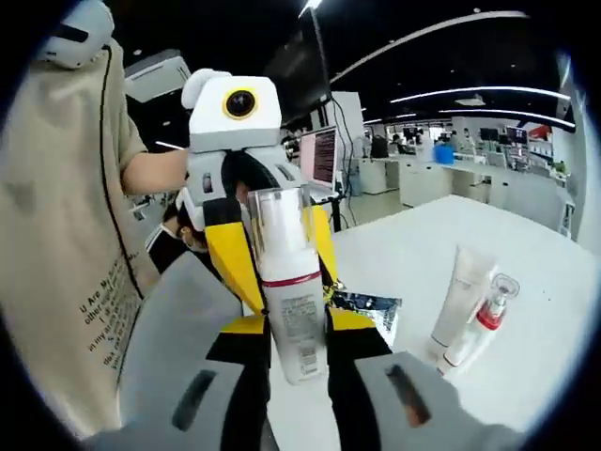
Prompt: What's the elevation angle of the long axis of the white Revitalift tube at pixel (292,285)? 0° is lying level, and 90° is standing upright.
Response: 72 degrees

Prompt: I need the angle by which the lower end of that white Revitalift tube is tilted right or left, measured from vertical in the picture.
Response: 10 degrees right

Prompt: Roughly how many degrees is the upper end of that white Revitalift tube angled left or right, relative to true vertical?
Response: 2 degrees right

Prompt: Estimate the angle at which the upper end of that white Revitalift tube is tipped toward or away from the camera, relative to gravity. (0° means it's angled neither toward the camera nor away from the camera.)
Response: 18 degrees away

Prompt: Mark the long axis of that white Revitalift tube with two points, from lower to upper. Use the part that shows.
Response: (311,381) and (275,187)

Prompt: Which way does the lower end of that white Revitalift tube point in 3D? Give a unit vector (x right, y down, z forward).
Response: (0.16, 0.99, 0.07)

